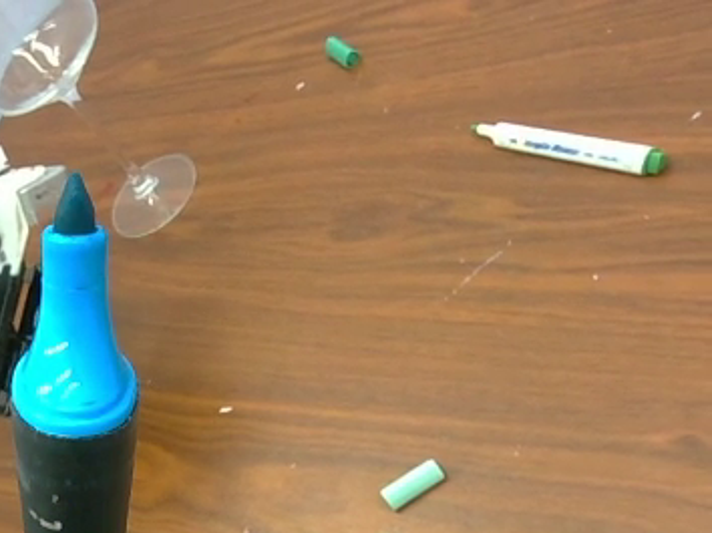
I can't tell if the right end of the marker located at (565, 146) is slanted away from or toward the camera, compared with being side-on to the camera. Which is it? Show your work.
Ends: right (666, 165); left (472, 128)
Axis, left to right (right, down, forward): (0.71, 0.31, -0.64)
Result: Toward.
